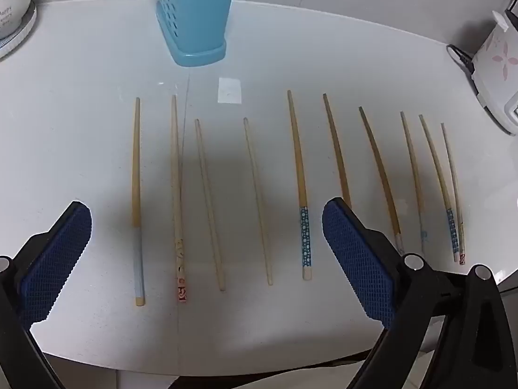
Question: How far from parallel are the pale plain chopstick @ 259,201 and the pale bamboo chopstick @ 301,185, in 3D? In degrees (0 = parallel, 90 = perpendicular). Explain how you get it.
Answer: Ends: upper 245,117; lower 270,285
Axis, lower to upper (right, down, forward): [-0.15, -0.94, 0.30]
Other ends: upper 288,90; lower 307,280
Other axis, lower to upper: [-0.04, -0.94, 0.33]
Result: 7°

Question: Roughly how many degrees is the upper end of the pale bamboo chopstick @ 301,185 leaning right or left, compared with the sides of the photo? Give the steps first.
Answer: Ends: upper 288,90; lower 307,280
Result: Left by 6°

